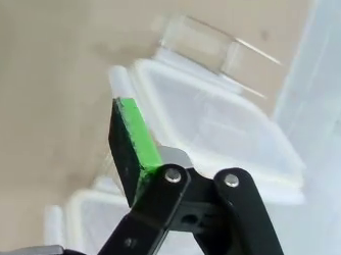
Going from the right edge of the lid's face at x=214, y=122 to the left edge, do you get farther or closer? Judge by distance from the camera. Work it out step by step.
Normal (right, down, forward): (0.52, -0.74, -0.41)
Result: Closer.

